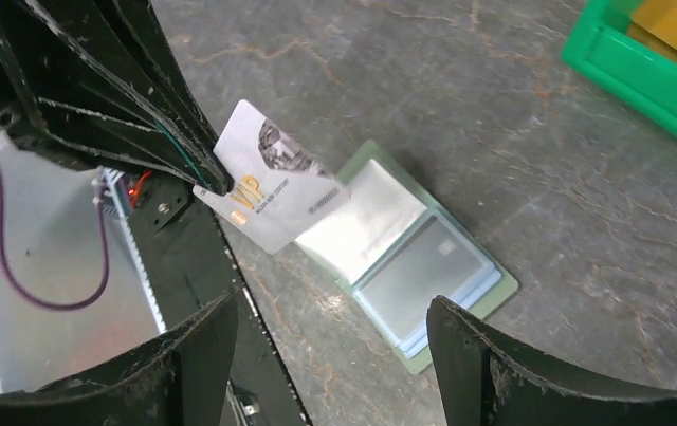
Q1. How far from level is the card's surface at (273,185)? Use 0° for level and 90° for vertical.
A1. 51°

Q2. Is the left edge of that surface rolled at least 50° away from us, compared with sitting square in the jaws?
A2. no

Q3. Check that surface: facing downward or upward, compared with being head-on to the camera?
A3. down

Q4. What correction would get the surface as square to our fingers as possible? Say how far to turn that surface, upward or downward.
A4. turn it up by 1°

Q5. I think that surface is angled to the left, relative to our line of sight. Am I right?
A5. yes

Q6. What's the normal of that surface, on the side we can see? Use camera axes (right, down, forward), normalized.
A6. x=-0.42, y=0.65, z=-0.63

